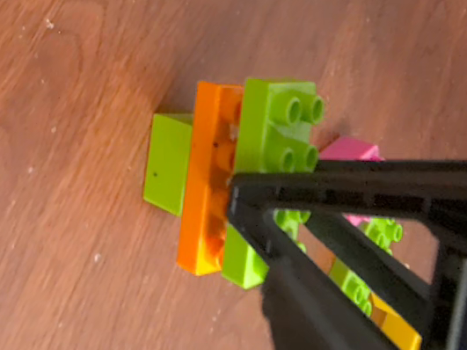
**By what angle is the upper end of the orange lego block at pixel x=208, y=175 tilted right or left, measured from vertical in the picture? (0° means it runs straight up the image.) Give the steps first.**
Ends: upper x=218, y=83; lower x=197, y=275
Result: Right by 6°

